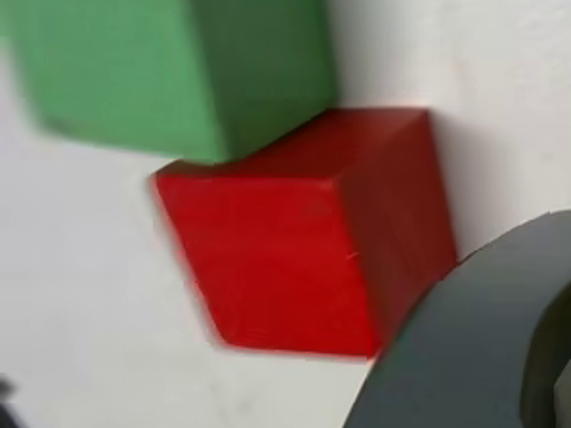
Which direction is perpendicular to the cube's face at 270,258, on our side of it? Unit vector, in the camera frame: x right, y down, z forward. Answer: x=-0.53, y=0.44, z=-0.72
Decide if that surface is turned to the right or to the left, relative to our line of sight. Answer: To the left
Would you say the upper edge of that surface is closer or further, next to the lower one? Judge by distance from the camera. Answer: Closer
